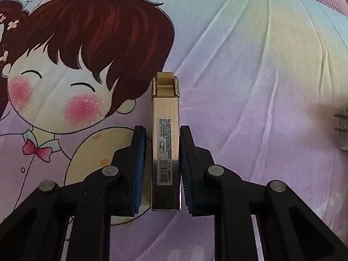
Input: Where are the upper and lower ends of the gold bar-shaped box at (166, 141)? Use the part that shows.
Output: (167, 72) and (164, 210)
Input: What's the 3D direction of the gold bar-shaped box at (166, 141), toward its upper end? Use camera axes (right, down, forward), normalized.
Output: x=0.01, y=-0.97, z=0.24
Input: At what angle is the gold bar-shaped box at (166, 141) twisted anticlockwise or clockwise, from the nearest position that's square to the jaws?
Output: 3 degrees clockwise.
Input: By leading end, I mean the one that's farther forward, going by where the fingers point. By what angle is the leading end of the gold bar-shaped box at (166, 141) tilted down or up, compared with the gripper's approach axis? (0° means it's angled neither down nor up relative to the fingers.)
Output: 47 degrees up.
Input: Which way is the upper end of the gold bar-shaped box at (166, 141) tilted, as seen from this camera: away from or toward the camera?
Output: Away.
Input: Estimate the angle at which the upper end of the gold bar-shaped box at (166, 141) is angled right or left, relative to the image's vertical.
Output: 1 degree right.
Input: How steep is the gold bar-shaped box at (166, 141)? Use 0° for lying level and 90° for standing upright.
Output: 0 degrees.
